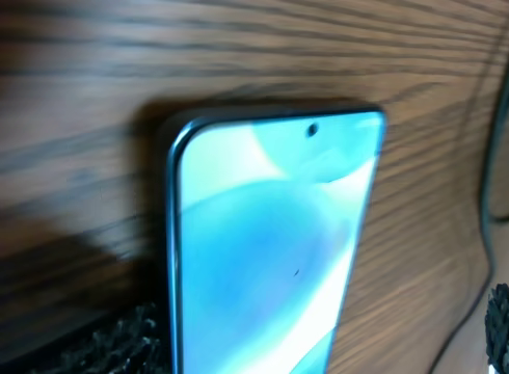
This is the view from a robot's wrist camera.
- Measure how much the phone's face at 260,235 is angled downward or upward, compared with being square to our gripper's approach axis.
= 6 degrees downward
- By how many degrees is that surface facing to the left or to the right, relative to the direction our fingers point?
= 45 degrees to the right
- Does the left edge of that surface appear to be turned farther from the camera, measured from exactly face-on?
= No
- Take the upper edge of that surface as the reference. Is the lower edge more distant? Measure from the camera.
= Yes
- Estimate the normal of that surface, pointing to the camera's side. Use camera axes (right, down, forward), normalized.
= [0.54, 0.39, -0.75]
